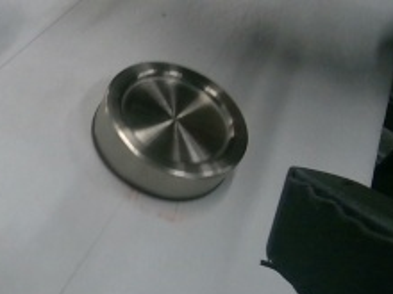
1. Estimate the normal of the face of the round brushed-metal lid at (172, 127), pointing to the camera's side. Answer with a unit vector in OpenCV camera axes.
x=0.44, y=-0.55, z=-0.71
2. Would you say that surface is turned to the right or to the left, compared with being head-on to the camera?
right
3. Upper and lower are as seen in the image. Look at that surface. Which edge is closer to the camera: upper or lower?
lower
